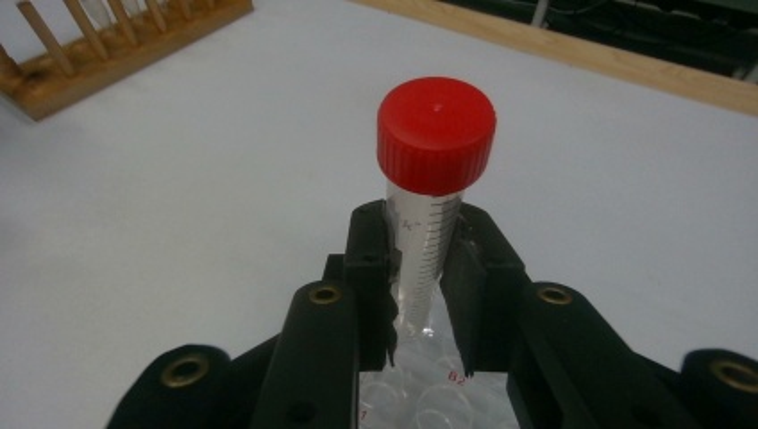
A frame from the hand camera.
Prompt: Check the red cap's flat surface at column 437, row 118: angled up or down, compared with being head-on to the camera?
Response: Up

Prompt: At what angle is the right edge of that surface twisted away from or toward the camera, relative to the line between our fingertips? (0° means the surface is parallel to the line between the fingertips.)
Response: Toward the camera by 4 degrees

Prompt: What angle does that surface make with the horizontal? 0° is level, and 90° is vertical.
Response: 5 degrees

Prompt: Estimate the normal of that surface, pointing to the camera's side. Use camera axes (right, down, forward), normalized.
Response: [-0.05, -0.56, -0.83]

